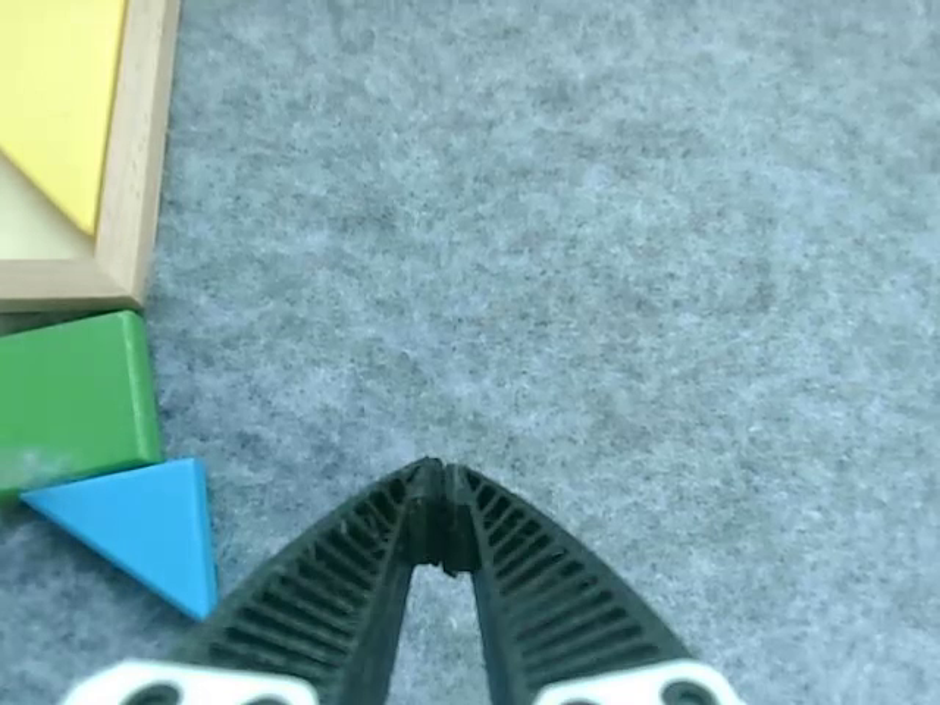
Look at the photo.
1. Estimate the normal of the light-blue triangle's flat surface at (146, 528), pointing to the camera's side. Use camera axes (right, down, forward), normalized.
(0.06, -0.27, -0.96)
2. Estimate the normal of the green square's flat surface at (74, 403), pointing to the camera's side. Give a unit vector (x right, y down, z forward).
(0.03, -0.29, -0.96)
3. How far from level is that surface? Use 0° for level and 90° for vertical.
1 degree
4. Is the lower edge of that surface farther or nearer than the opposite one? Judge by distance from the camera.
Nearer
